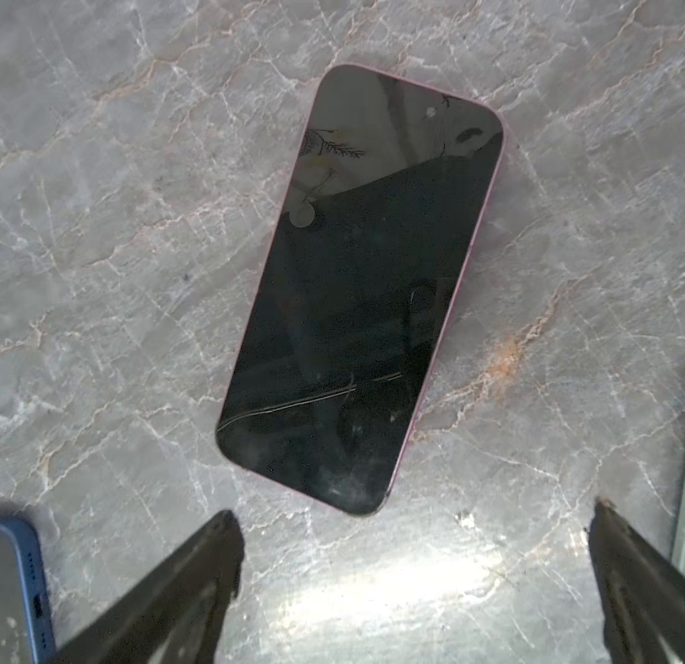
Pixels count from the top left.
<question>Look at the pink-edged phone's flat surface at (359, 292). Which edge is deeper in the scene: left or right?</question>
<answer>Left.</answer>
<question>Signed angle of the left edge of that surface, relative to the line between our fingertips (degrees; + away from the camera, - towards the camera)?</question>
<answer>7</answer>
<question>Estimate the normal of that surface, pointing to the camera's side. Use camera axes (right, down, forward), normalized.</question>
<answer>x=-0.29, y=0.06, z=-0.96</answer>
